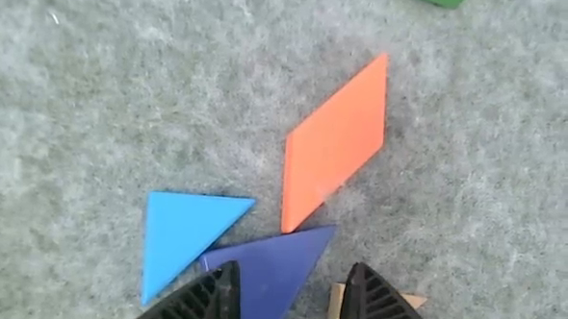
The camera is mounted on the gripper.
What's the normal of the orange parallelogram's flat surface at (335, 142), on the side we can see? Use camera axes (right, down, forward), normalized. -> [0.27, -0.15, -0.95]
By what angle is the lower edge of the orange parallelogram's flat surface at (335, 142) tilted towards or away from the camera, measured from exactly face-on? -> 12° towards
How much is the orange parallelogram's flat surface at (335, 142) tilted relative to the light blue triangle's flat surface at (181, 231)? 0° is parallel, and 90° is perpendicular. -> 2°
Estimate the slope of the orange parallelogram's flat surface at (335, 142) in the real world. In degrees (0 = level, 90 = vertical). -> 2°
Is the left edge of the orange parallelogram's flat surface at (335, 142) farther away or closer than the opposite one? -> Closer
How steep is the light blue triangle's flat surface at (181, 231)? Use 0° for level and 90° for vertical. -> 2°
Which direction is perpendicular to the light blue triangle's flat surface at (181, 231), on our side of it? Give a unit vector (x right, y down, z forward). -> [0.29, -0.13, -0.95]
